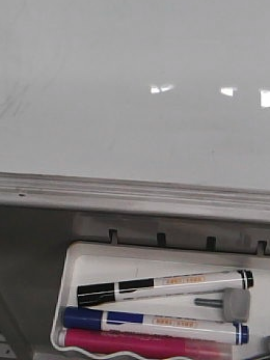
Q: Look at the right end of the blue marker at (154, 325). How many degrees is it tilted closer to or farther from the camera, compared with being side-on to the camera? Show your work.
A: Ends: right (248, 335); left (63, 316)
Axis, left to right (right, down, forward): x=0.99, y=0.07, z=-0.10
Result: closer by 3 degrees
